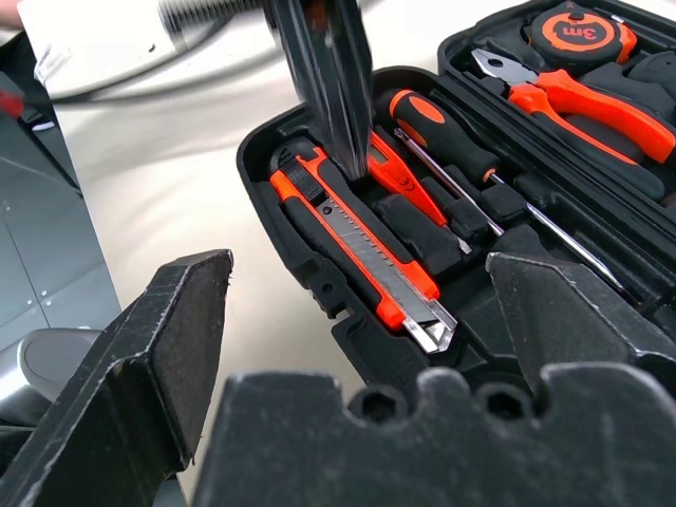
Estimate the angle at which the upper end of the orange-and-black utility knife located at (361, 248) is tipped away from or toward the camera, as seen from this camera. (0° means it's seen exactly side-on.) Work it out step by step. Ends: upper (278, 149); lower (446, 348)
Axis, lower to upper (right, down, forward): (-0.54, -0.68, 0.50)
Result: 31 degrees away
